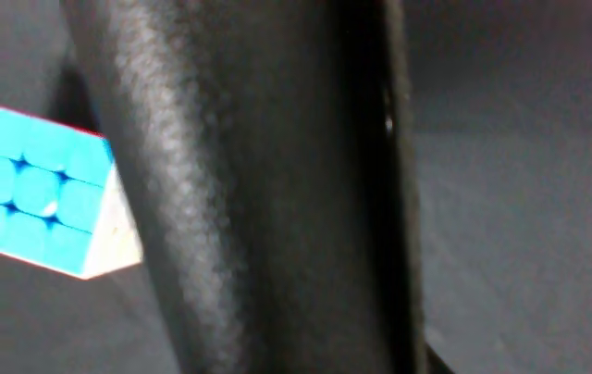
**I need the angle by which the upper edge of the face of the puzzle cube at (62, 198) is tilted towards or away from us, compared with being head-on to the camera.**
2° towards us

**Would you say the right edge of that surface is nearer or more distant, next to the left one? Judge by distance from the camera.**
nearer

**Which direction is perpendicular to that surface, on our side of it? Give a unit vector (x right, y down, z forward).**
[-0.11, 0.01, -0.99]

